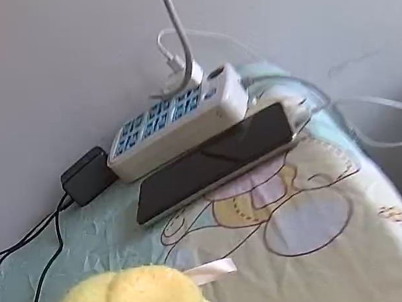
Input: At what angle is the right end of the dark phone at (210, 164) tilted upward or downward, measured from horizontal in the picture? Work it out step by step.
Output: Ends: right (290, 120); left (130, 211)
Result: up by 30 degrees
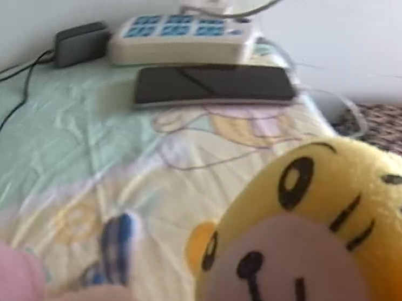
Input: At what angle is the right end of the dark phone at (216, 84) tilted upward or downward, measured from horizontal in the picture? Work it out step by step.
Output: Ends: right (297, 88); left (135, 87)
Result: down by 1 degree
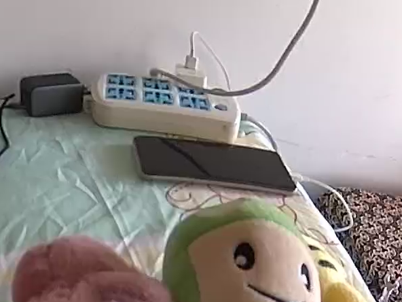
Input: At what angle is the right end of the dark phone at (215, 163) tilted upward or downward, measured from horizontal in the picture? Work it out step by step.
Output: Ends: right (296, 177); left (133, 154)
Result: down by 8 degrees
